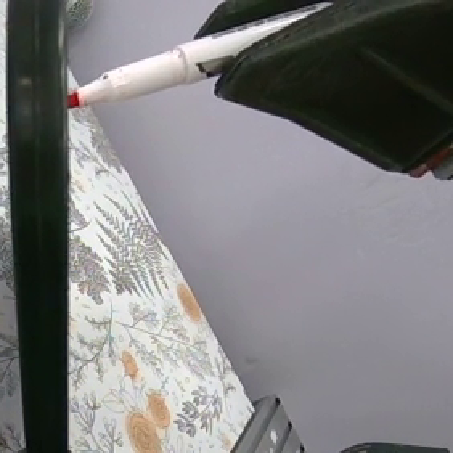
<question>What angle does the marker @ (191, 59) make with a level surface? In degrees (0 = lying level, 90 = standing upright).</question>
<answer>53 degrees</answer>
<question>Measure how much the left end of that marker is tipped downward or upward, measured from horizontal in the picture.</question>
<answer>down by 21 degrees</answer>
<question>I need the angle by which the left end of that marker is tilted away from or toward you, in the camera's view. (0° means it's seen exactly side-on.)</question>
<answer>toward by 26 degrees</answer>
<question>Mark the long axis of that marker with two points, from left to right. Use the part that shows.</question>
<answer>(68, 106) and (330, 6)</answer>
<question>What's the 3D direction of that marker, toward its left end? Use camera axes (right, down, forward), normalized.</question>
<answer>(-0.85, 0.34, -0.40)</answer>
